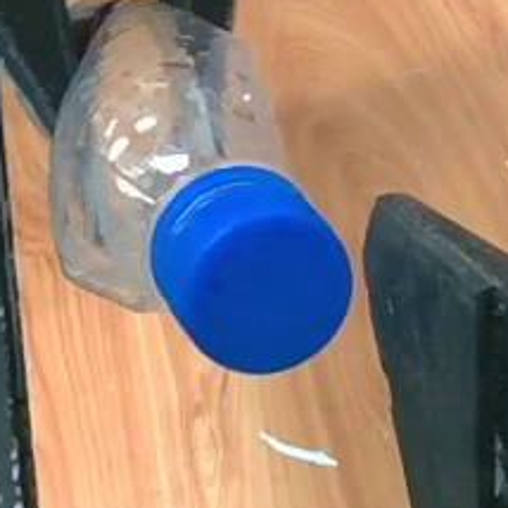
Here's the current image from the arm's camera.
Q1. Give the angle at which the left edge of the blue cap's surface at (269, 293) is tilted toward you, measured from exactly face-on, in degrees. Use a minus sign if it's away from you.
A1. 18

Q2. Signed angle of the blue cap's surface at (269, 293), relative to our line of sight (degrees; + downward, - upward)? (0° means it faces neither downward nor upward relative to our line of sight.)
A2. 25

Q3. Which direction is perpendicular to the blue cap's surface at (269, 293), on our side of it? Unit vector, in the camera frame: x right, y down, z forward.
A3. x=0.28, y=0.37, z=-0.89

